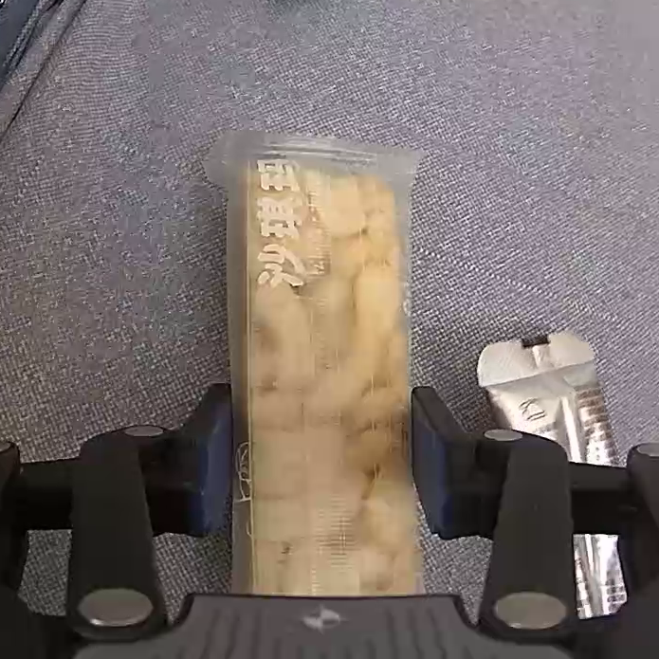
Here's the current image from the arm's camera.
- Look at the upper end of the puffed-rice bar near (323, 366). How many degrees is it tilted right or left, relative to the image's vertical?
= Left by 1°
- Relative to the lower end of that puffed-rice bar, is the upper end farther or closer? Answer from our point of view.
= Farther
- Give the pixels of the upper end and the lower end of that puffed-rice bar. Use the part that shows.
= (321, 133) and (325, 599)
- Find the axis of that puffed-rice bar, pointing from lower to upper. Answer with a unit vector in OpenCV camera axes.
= [-0.01, -0.97, 0.25]
